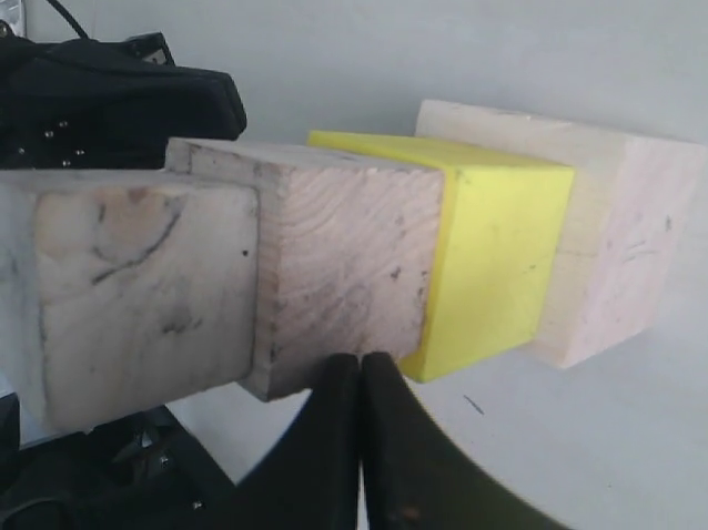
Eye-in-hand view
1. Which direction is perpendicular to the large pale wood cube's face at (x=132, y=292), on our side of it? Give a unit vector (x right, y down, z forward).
[0.68, 0.28, -0.67]
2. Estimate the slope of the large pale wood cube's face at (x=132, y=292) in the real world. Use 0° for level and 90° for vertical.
89°.
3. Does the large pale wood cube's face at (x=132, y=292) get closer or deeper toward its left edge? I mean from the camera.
Closer.
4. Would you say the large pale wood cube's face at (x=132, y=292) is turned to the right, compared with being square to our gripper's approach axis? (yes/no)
Yes.
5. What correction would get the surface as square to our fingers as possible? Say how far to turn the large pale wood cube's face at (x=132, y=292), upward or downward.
Turn it 1° downward.
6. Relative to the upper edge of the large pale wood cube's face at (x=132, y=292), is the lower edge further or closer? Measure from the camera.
Further.
